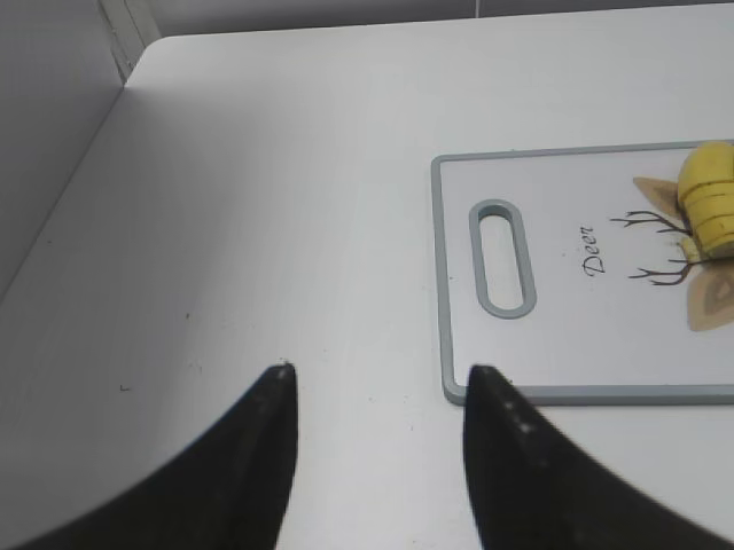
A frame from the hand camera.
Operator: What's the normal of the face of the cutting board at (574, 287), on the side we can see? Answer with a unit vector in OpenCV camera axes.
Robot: (-0.09, -0.61, -0.79)
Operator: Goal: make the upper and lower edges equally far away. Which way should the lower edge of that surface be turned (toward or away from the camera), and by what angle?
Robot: turn it 37° away from the camera
